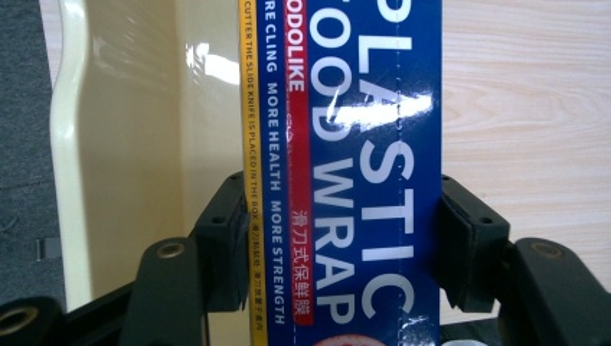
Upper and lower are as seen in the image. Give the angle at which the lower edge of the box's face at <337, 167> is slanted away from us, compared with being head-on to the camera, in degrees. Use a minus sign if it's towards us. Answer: 3
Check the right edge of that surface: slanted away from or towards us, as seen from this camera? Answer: away
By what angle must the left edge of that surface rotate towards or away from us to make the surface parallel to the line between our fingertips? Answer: turn it 6 degrees away from us
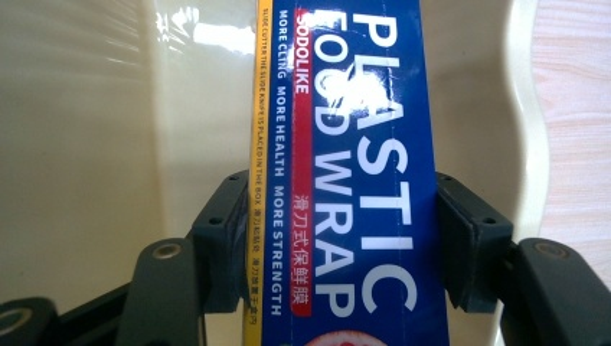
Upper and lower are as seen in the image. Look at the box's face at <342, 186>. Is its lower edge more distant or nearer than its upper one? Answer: nearer
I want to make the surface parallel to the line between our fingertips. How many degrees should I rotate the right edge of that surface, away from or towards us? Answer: turn it 4 degrees towards us
